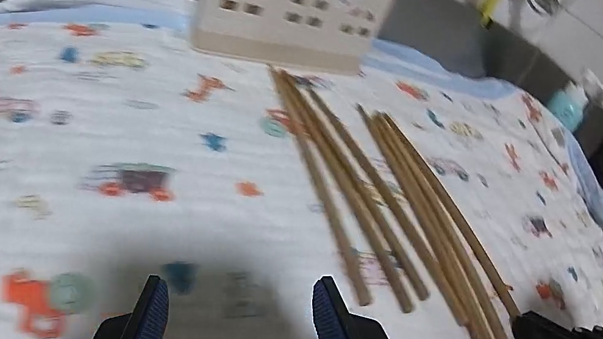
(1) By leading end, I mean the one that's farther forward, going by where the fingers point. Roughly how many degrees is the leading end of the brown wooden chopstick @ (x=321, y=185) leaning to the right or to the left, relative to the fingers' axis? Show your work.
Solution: Ends: upper (x=272, y=66); lower (x=363, y=306)
Axis, lower to upper (right, down, forward): [-0.26, -0.72, 0.65]
Fingers: [-0.17, -0.21, 0.96]
Result: 10 degrees left.
